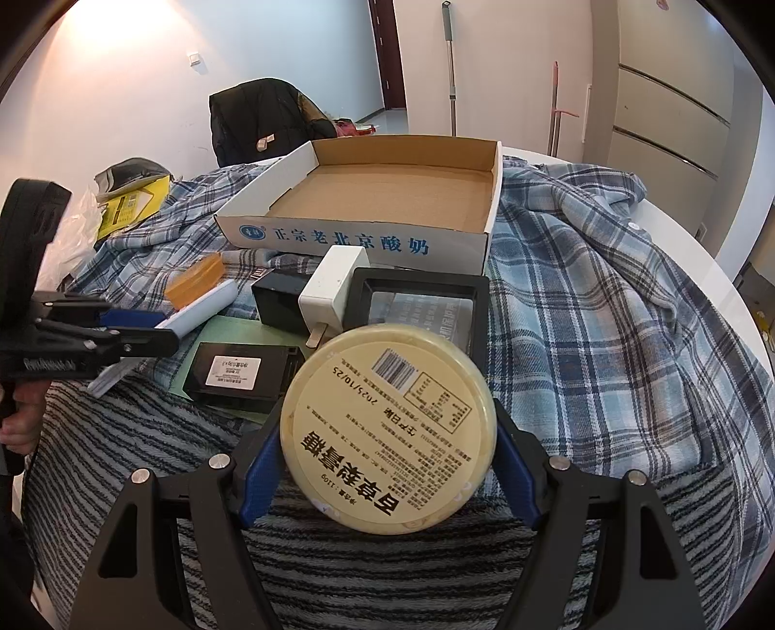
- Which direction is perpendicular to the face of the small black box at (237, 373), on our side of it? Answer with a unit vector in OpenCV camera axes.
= x=-0.03, y=-0.64, z=-0.77
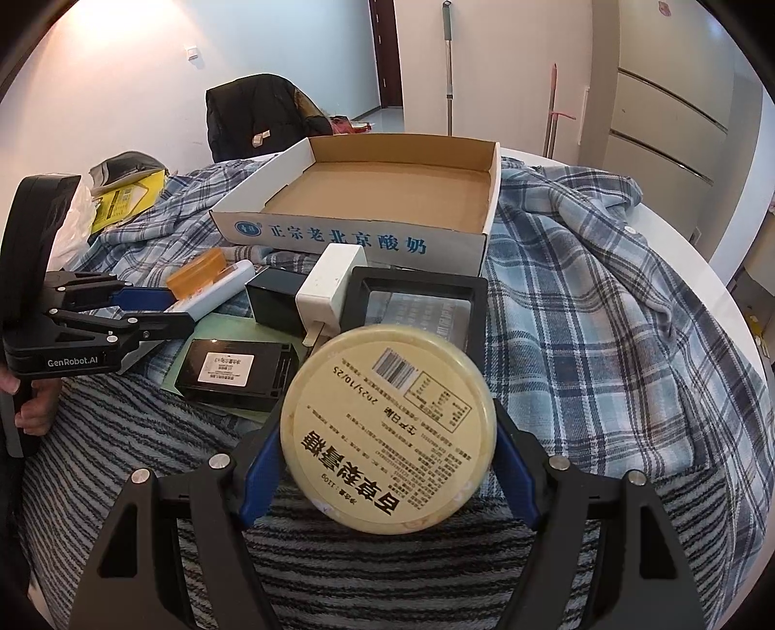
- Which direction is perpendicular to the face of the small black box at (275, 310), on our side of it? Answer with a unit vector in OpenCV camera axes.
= x=-0.32, y=0.53, z=-0.79
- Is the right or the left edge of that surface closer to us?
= Right
